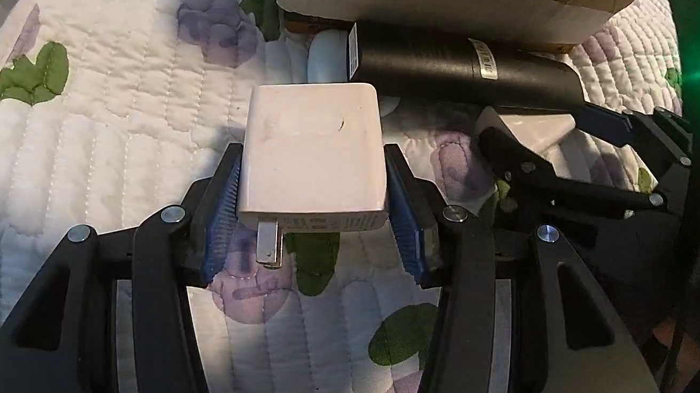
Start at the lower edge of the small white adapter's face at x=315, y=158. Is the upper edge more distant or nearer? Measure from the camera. more distant
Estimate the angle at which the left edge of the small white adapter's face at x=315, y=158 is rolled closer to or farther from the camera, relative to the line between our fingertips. 4° farther
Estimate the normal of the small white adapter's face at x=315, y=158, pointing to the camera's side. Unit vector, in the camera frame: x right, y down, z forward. (0.05, -0.33, -0.94)
